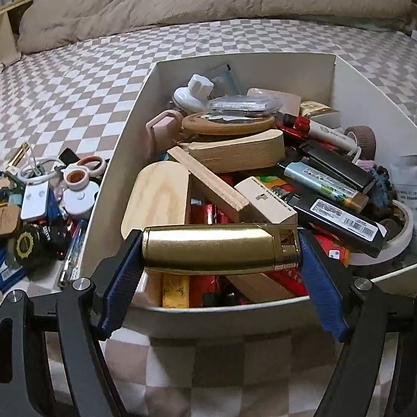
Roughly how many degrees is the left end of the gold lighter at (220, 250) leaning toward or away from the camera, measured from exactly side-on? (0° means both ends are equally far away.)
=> 1 deg away
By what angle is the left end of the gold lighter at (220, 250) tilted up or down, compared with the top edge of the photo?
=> 1 deg down
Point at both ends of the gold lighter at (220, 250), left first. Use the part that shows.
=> (141, 249) and (299, 245)
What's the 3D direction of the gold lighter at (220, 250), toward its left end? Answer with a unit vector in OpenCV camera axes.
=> x=-1.00, y=0.02, z=0.06
